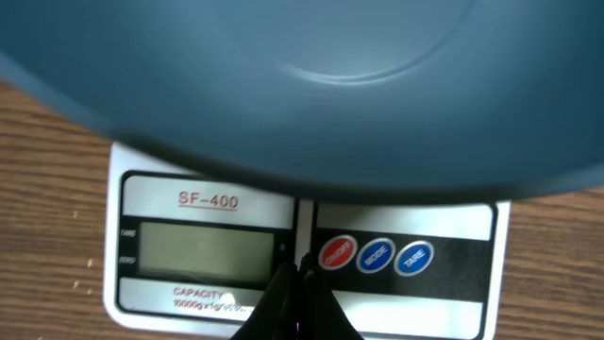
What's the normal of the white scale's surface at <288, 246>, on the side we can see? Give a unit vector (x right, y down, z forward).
x=-0.03, y=0.03, z=-1.00
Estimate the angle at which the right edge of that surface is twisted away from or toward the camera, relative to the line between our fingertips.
1° toward
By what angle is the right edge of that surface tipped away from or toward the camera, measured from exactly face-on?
4° toward
